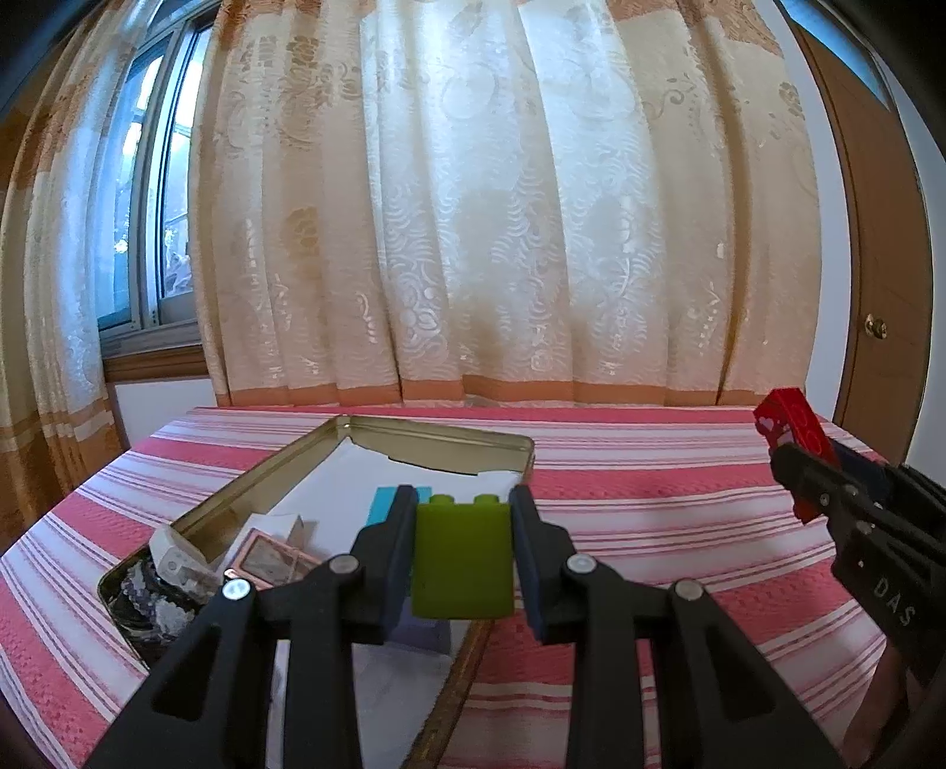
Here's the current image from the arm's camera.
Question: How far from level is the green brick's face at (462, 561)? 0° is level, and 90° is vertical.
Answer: 42°.

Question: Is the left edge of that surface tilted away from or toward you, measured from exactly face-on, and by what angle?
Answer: 3° away.

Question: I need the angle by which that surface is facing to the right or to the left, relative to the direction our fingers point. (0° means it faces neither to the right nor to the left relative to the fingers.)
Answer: 5° left.

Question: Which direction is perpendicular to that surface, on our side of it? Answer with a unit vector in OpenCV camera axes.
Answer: (-0.03, -0.52, -0.86)

